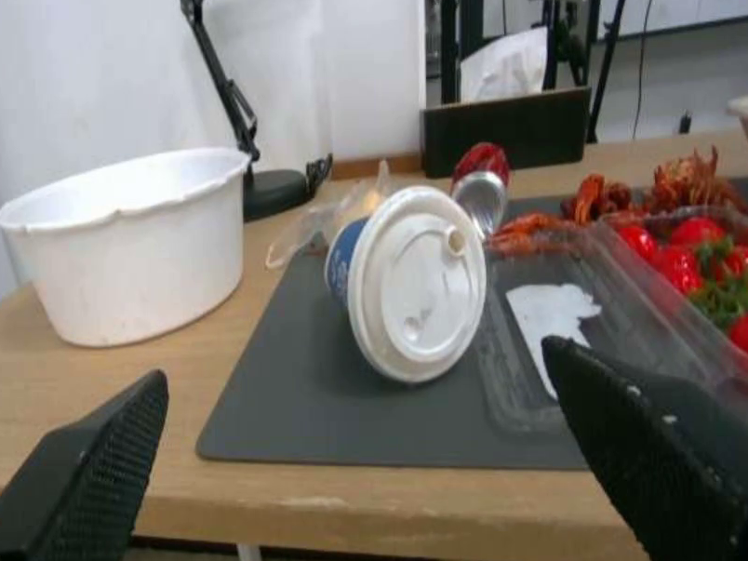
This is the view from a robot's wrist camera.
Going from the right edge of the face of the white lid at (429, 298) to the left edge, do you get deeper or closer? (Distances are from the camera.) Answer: Closer.
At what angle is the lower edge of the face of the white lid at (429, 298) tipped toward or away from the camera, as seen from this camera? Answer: 7 deg away.
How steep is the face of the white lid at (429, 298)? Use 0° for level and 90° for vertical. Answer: 75 deg.
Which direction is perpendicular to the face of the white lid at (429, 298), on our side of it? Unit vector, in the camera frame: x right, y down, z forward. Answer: x=0.33, y=0.09, z=-0.94
